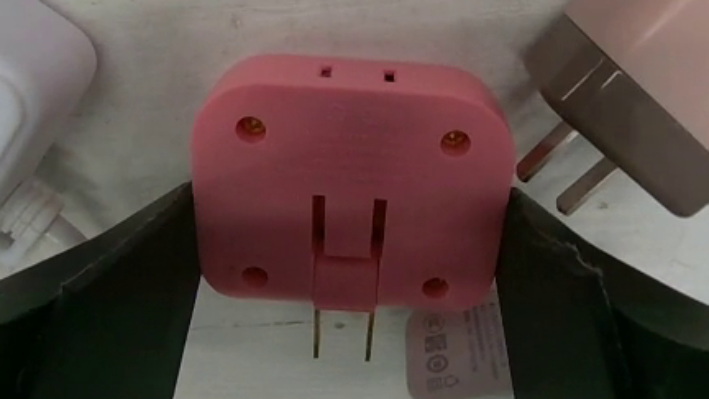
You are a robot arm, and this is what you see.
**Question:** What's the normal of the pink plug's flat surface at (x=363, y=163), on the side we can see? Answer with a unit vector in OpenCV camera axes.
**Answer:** [-0.05, 0.53, -0.85]

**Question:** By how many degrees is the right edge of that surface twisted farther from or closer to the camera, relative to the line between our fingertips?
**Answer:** 1 deg closer to the camera

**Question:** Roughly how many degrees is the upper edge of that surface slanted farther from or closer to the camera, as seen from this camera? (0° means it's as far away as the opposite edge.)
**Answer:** 29 deg closer to the camera

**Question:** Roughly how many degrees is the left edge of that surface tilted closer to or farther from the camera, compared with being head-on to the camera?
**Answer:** 2 deg farther from the camera

